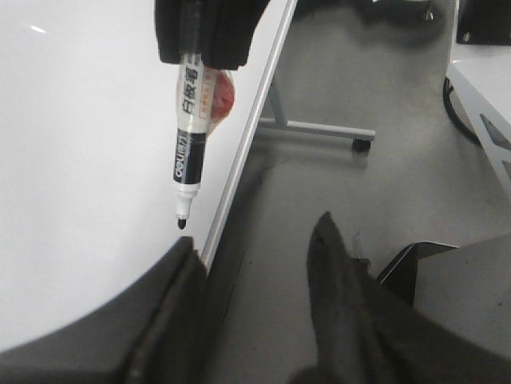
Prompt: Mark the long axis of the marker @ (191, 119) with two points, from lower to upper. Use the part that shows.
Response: (187, 229) and (195, 0)

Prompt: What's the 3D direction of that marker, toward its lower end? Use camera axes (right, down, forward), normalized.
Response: (-0.12, 0.82, 0.56)

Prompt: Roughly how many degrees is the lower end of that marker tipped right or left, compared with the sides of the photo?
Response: Left by 2°

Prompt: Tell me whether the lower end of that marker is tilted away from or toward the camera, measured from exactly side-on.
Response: Away

